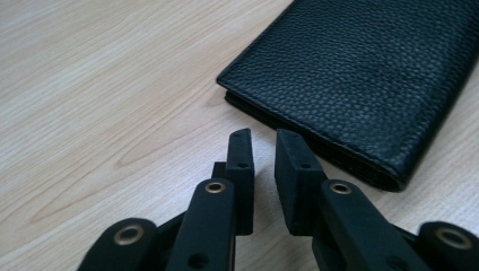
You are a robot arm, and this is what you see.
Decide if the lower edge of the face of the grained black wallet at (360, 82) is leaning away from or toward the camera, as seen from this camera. toward
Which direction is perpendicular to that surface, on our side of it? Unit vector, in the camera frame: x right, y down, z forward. x=-0.20, y=-0.48, z=-0.86
